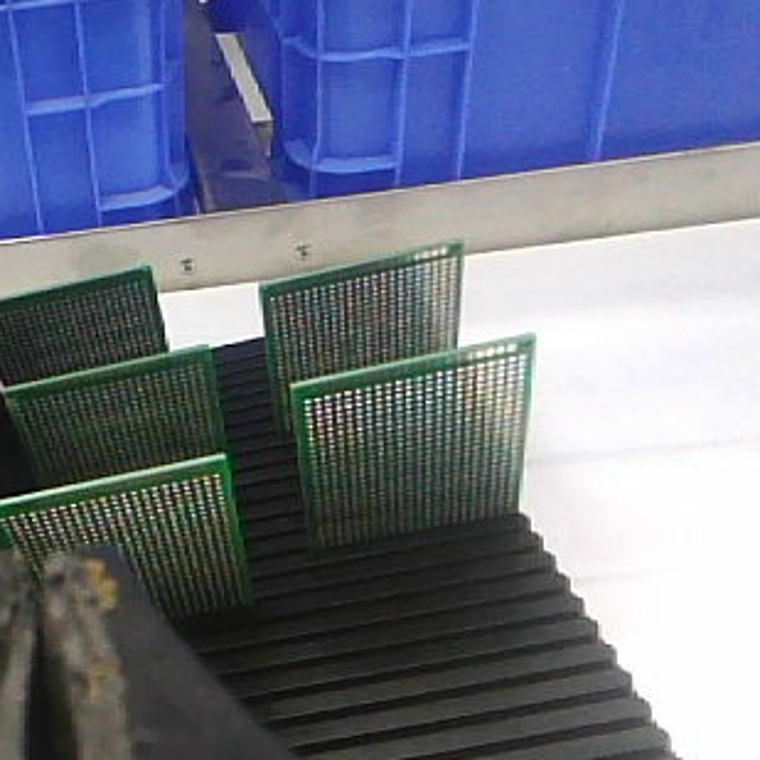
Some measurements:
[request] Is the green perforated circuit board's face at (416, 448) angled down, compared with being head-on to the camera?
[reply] Yes
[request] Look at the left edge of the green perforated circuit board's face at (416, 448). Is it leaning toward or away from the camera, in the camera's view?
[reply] Toward
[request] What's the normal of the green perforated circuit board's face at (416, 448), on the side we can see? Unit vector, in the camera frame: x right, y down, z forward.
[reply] [0.34, 0.69, -0.64]
